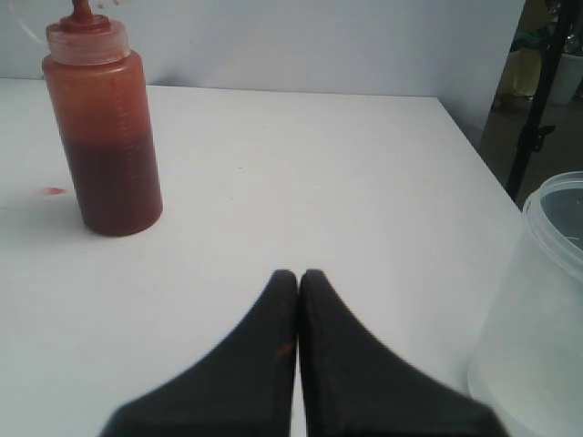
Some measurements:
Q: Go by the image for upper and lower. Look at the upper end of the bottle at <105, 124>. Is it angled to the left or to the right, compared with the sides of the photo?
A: left
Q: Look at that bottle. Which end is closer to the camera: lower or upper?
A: upper
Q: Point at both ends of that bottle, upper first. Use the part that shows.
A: <79, 0> and <128, 234>
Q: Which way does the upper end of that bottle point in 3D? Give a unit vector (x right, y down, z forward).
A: (0.05, -0.80, -0.60)
